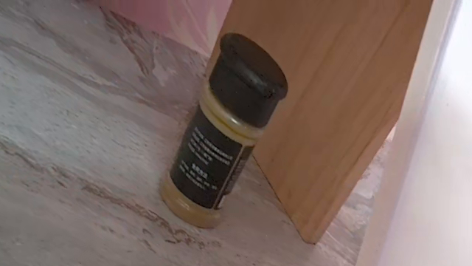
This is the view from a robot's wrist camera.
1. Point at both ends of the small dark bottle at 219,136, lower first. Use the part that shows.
181,218 and 261,48
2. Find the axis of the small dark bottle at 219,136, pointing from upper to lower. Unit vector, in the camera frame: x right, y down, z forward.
[-0.49, 0.78, 0.39]
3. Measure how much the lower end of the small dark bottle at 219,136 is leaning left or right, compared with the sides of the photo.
25 degrees left
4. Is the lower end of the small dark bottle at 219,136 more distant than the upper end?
yes
